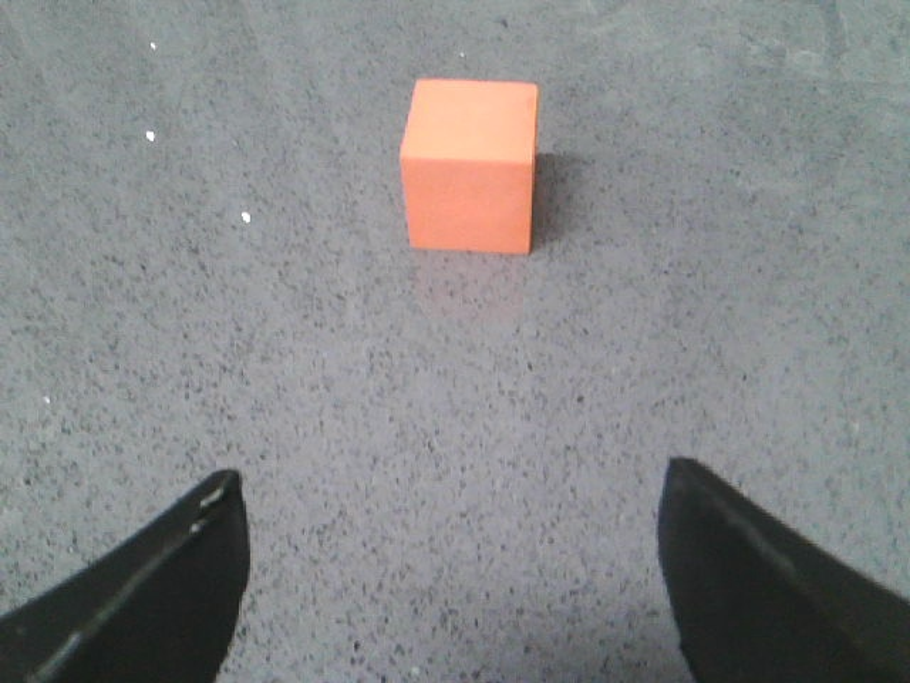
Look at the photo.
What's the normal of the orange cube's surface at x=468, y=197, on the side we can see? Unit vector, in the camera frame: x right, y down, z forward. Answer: [-0.11, 0.81, -0.58]
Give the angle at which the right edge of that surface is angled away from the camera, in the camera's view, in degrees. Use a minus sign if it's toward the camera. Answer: -7
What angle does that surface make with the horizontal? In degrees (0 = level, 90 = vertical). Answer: 90 deg
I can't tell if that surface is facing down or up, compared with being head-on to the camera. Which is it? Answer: down
